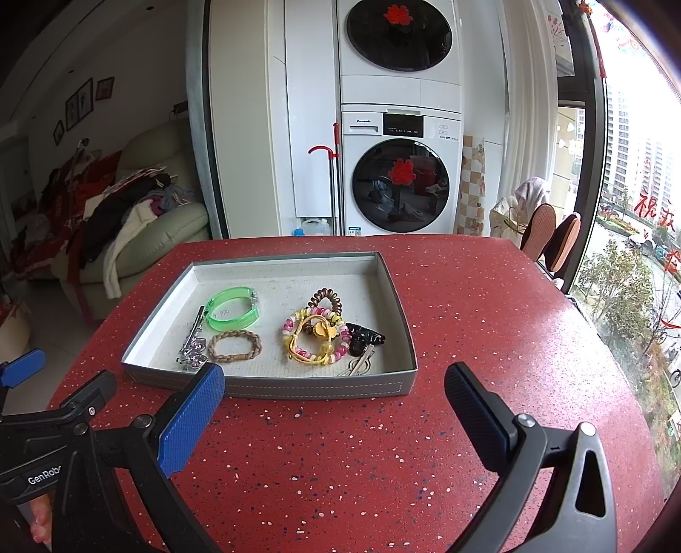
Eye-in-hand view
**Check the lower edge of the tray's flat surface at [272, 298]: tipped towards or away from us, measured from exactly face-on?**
Towards.

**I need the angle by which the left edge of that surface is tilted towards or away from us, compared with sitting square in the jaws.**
Away by 2 degrees.

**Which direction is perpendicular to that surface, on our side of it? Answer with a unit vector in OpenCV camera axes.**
x=-0.02, y=-0.85, z=-0.53

